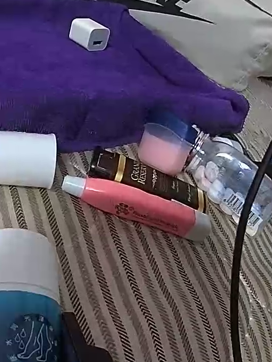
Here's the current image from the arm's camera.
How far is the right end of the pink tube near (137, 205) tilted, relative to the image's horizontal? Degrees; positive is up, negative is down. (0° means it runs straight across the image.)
-20

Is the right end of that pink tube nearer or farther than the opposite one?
farther

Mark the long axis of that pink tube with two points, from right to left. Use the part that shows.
(209, 232) and (63, 181)

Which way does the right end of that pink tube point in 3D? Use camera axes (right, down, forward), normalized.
(0.92, 0.31, 0.23)

